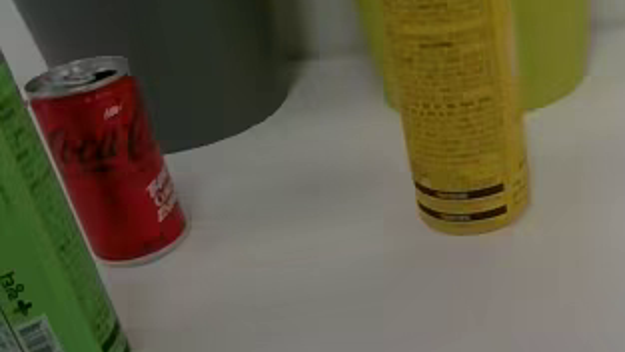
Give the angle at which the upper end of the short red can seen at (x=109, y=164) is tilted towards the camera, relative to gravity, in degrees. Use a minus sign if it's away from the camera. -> -1
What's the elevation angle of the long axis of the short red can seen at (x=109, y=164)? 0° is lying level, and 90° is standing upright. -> 88°
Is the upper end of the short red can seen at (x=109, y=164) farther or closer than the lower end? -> closer
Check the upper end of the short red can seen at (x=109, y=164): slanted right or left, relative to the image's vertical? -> left
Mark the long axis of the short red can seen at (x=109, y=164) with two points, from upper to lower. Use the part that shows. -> (x=66, y=64) and (x=150, y=259)
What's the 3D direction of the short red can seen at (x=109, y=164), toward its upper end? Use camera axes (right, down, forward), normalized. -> [-0.24, -0.87, -0.43]
